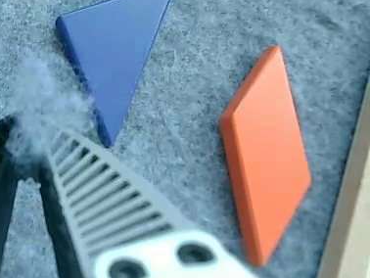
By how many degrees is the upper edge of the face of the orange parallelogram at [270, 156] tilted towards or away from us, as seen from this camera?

Away by 2 degrees

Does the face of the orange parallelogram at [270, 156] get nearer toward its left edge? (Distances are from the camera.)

Yes

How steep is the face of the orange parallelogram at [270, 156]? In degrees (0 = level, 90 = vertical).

2 degrees

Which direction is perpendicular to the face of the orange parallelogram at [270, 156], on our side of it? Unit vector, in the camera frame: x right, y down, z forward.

(0.43, -0.04, -0.90)

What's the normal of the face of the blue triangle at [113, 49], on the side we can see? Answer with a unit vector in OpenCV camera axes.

(0.42, -0.03, -0.91)

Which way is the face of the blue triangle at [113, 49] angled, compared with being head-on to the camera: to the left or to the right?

Right

